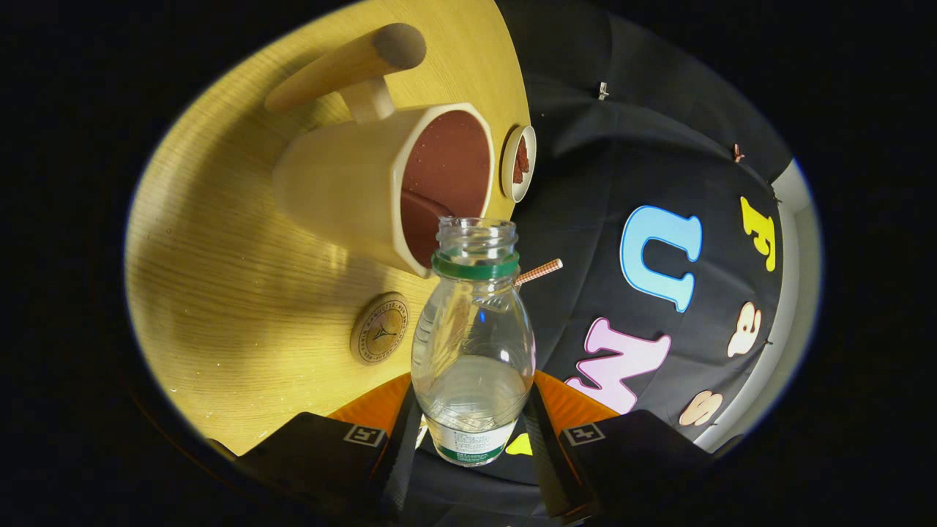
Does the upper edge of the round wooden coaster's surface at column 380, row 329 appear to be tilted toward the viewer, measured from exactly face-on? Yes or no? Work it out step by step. Normal (right, down, forward): (0.92, 0.21, -0.32)
Result: Yes
